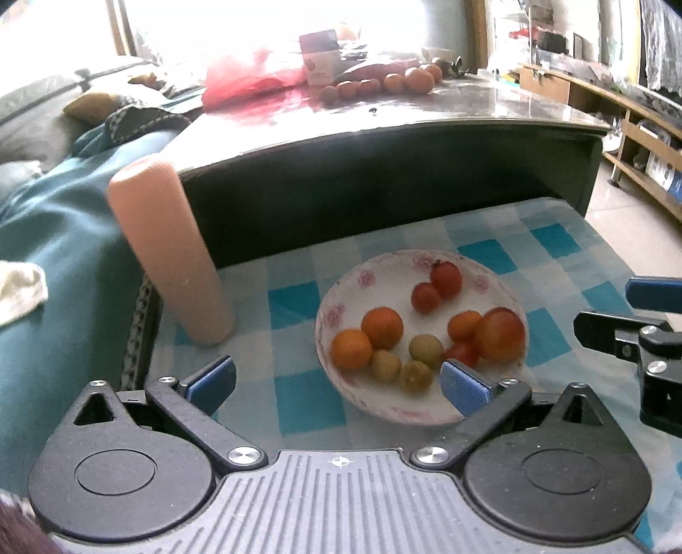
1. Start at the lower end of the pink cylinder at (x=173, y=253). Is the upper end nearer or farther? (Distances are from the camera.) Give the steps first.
Ends: upper (x=136, y=160); lower (x=220, y=343)
Axis, lower to upper (right, down, forward): (-0.08, -0.75, -0.66)
Result: Nearer
